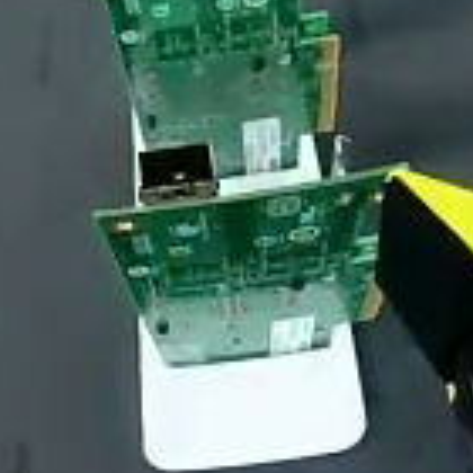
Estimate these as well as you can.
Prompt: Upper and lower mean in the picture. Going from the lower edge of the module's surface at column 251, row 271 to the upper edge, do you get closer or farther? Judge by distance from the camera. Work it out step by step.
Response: Normal (right, down, forward): (0.09, 0.90, -0.42)
Result: closer

